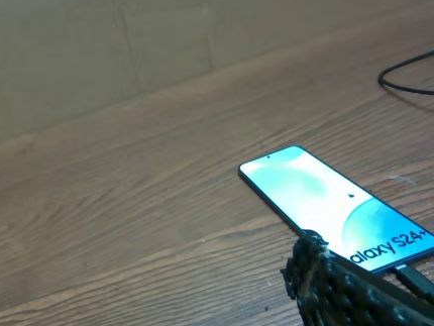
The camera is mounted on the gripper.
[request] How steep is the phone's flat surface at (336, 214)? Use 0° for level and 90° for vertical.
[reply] 2 deg.
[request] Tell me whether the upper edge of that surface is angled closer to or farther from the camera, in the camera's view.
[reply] Farther.
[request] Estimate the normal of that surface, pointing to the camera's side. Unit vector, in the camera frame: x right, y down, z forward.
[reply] (-0.13, -0.79, -0.60)
